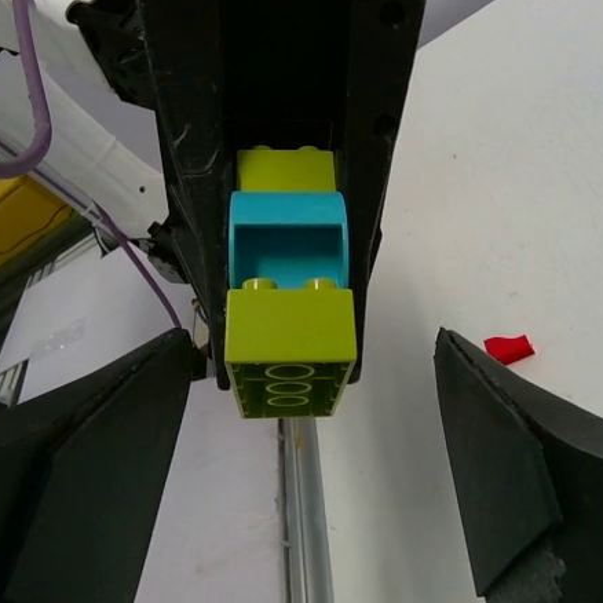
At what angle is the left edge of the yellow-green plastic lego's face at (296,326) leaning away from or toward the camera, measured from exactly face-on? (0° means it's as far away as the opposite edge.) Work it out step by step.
Normal (right, down, forward): (0.04, -0.36, -0.93)
Result: toward by 2 degrees
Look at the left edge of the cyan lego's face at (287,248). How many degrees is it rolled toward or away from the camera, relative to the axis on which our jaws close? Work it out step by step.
Normal (right, down, forward): (0.07, -0.14, -0.99)
Line between the fingertips: (1.00, 0.01, -0.06)
Result: toward by 8 degrees
